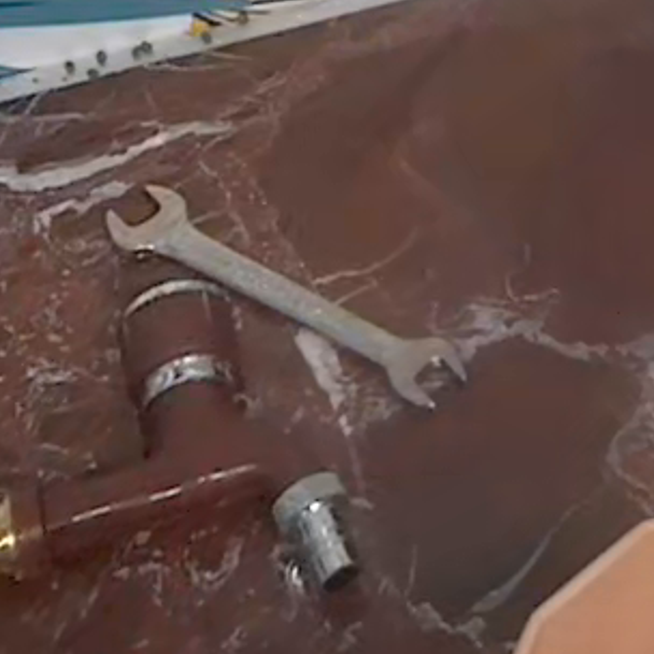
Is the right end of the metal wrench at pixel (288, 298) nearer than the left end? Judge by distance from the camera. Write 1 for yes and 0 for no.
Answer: 1
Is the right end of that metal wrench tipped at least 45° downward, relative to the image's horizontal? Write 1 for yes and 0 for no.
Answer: 0
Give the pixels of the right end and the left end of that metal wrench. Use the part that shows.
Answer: (458, 390) and (116, 205)
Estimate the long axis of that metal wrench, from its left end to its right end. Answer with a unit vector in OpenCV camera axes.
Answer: x=0.82, y=0.42, z=-0.38
